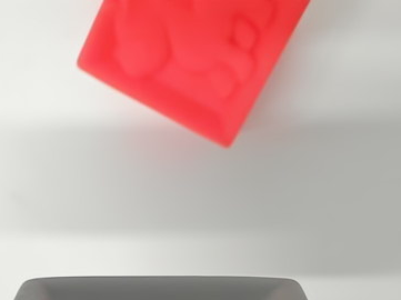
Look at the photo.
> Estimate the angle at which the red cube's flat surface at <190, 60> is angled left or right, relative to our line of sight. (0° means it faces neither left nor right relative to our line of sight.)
right by 2 deg
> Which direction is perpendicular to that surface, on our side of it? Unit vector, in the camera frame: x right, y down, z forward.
[0.06, 0.16, -0.99]
